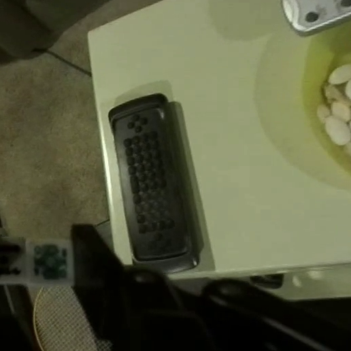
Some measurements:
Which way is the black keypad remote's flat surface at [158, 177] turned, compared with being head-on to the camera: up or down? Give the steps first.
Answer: Normal (right, down, forward): (-0.25, -0.18, -0.95)
Result: up
